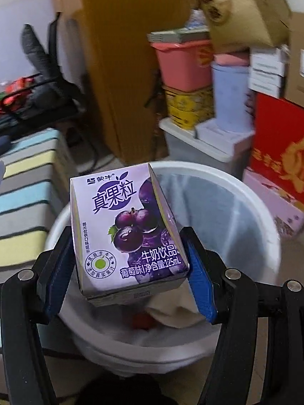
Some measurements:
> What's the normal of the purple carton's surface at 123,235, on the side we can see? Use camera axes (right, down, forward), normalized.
(0.03, -0.55, -0.84)
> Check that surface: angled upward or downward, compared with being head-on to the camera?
up
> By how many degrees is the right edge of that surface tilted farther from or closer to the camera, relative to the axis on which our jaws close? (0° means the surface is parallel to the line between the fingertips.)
4 deg closer
